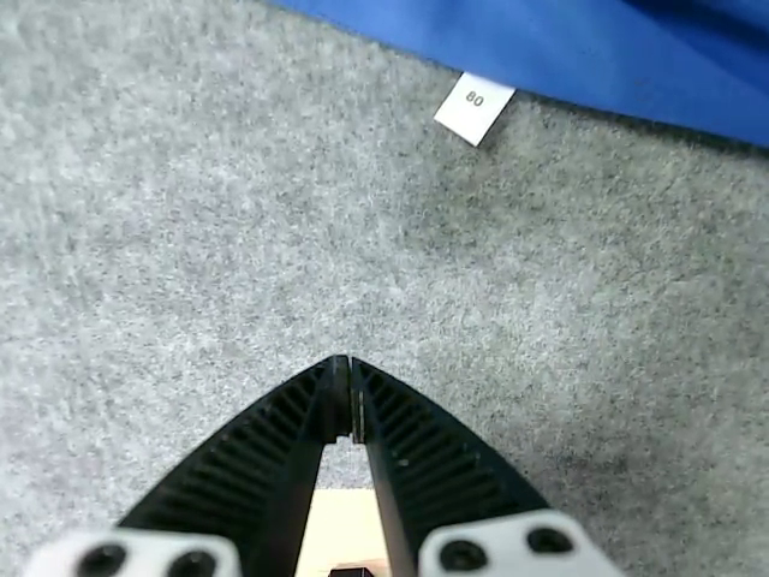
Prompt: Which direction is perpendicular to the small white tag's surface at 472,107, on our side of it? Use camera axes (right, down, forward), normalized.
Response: (-0.03, 0.31, -0.95)

